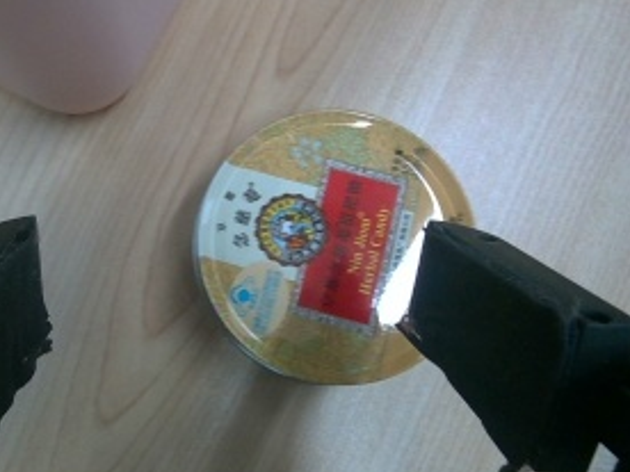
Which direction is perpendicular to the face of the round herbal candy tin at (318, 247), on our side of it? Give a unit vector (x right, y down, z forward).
(0.22, -0.14, -0.96)
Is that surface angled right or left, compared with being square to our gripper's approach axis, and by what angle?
Left by 2°
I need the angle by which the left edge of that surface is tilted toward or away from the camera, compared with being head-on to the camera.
Toward by 13°
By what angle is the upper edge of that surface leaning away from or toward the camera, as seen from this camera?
Away by 7°
